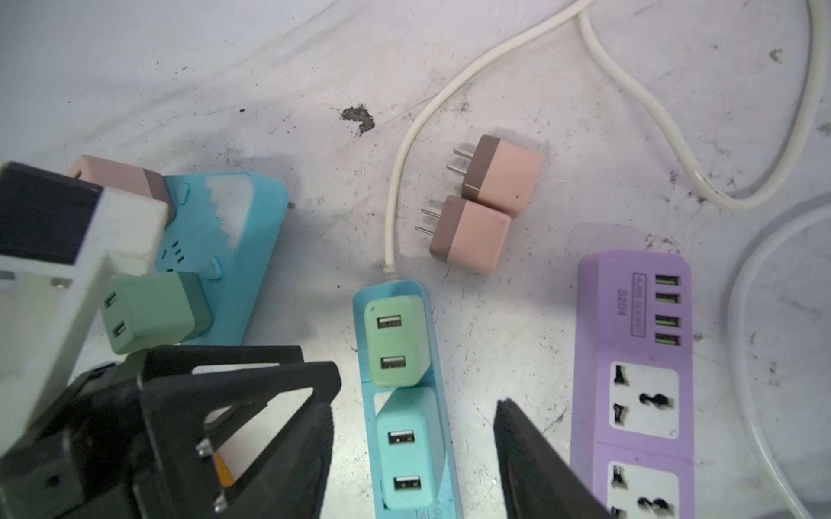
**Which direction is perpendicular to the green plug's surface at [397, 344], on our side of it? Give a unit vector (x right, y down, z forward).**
x=-0.15, y=-0.07, z=-0.99

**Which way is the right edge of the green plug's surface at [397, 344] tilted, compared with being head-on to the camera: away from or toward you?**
toward me

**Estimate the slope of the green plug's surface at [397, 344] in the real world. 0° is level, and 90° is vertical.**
3 degrees

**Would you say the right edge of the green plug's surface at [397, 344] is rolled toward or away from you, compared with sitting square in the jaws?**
toward me

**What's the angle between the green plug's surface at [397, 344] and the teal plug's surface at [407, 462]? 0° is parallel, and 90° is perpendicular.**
4 degrees

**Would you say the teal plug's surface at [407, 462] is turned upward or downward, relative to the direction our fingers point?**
upward

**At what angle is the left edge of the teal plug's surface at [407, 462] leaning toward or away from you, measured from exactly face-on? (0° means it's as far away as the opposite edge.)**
12 degrees away from me

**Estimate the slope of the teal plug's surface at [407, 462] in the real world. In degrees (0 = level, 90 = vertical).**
1 degree

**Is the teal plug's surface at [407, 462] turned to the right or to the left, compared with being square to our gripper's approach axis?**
to the left

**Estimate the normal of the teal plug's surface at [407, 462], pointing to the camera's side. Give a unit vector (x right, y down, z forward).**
x=-0.17, y=-0.14, z=-0.98

